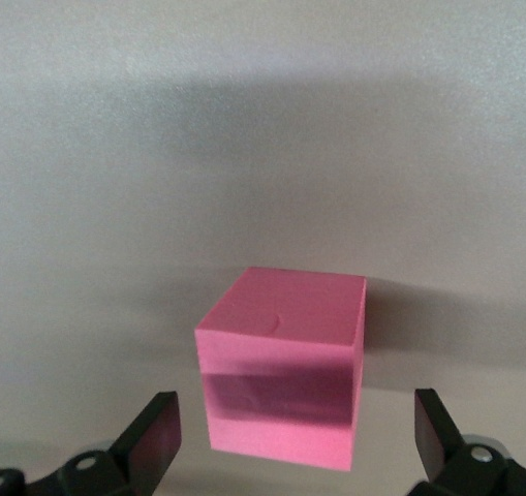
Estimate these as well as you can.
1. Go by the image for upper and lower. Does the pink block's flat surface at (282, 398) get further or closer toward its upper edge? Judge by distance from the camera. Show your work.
Normal (right, down, forward): [-0.32, 0.33, -0.89]
Result: closer
